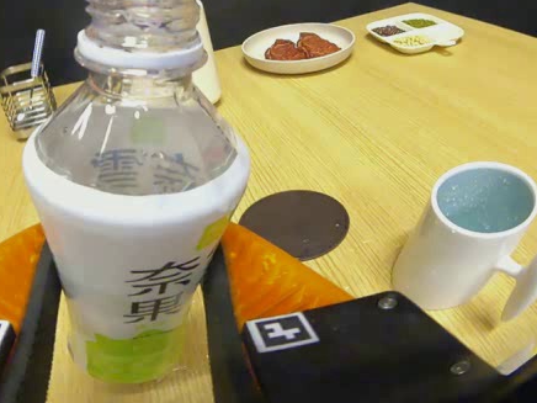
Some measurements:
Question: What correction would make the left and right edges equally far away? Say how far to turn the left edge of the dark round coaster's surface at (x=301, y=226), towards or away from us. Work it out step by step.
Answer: Normal (right, down, forward): [-0.05, -0.69, -0.72]
Result: 0 deg

